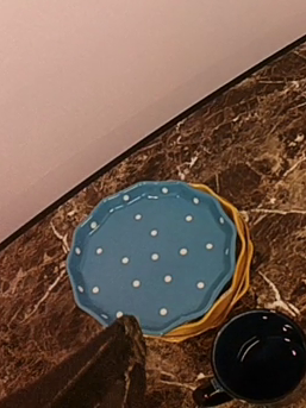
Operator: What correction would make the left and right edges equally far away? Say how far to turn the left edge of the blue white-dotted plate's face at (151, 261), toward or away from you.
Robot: turn it 18 degrees toward me
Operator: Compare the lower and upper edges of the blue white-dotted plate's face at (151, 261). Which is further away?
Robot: the upper edge
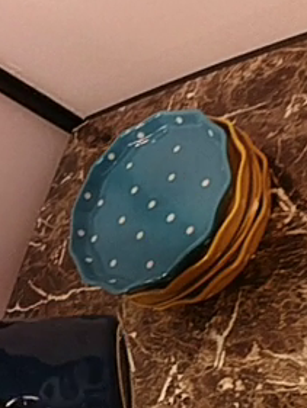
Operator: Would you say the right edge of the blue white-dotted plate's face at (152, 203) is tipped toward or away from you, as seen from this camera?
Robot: toward me
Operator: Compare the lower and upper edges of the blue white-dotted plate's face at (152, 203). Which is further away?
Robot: the upper edge
